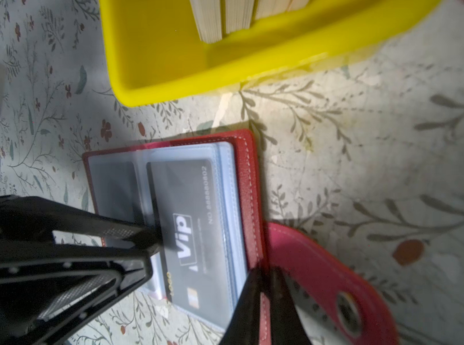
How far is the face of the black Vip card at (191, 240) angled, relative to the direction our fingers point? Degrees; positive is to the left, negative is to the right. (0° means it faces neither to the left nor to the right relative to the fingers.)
28
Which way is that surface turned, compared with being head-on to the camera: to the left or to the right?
Left
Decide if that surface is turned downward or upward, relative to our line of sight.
Down
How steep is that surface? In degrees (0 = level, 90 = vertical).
2 degrees
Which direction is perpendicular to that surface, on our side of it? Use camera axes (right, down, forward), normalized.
[-0.62, 0.18, -0.77]
